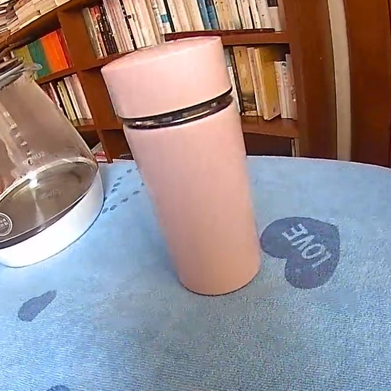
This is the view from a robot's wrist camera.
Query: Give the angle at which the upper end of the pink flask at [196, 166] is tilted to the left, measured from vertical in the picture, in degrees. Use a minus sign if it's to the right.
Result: 13
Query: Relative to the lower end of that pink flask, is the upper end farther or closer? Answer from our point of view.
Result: closer
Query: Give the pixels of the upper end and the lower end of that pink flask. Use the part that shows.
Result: [164, 42] and [225, 294]
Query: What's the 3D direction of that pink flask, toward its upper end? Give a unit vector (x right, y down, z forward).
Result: (-0.20, -0.84, -0.50)
